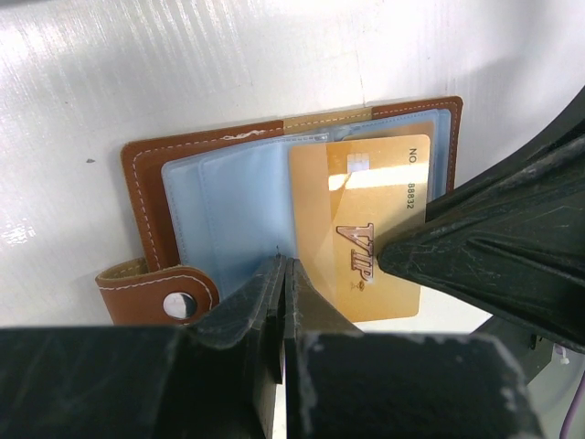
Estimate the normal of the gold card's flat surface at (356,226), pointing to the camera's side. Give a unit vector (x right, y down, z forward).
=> [0.02, 0.36, -0.93]
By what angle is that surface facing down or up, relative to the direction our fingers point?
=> 29 degrees up
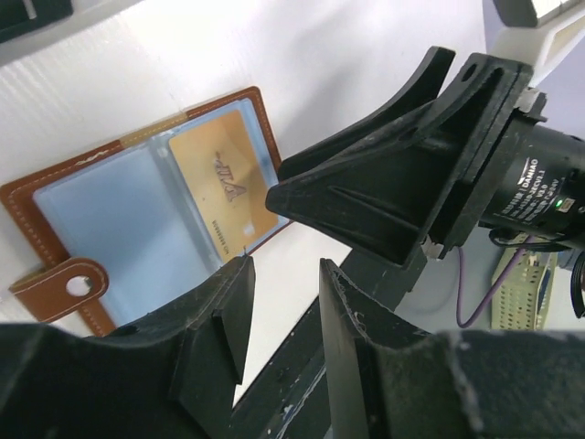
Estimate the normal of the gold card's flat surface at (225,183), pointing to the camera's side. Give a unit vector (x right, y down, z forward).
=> [0.71, 0.12, -0.69]
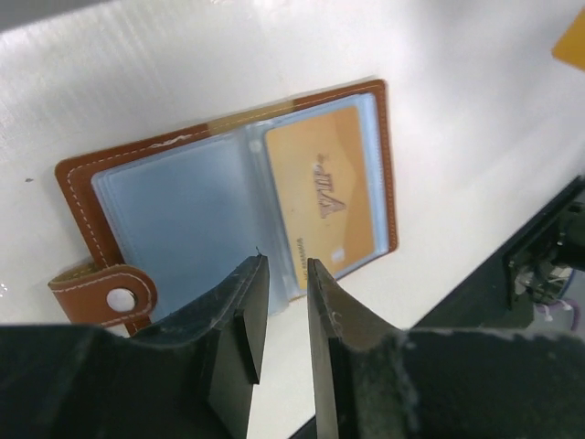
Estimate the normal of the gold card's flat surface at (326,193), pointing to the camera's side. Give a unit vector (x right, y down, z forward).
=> [0.51, 0.26, -0.82]
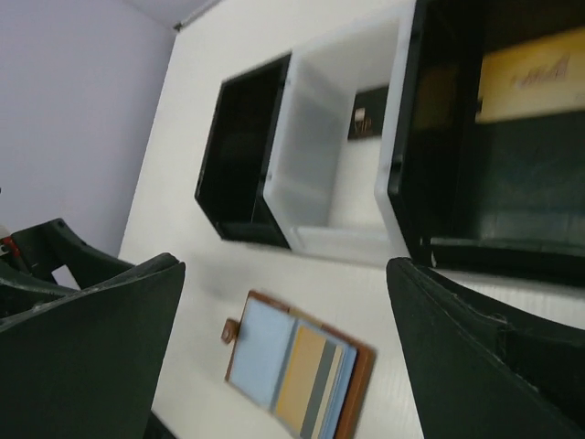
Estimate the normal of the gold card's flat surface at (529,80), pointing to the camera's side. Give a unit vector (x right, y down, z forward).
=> [-0.72, -0.19, -0.67]
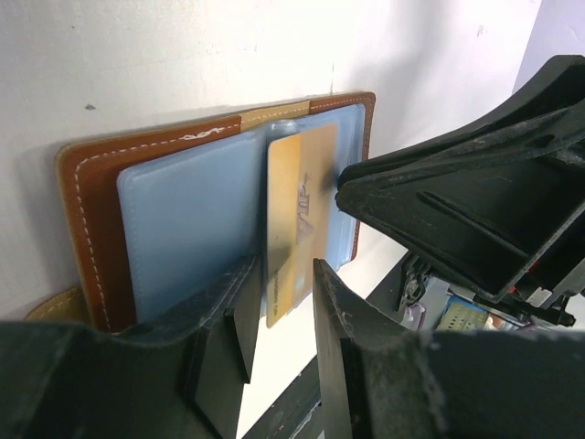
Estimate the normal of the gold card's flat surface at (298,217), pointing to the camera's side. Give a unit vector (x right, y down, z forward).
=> [0.81, 0.31, -0.51]
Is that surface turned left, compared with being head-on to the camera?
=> no
